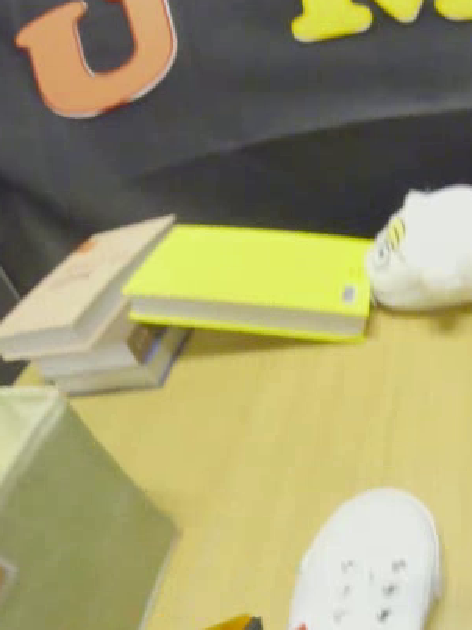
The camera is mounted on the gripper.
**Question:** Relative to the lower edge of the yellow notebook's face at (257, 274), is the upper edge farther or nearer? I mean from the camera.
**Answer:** farther

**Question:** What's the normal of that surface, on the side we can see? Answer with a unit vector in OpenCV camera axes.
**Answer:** x=-0.04, y=-0.76, z=-0.65

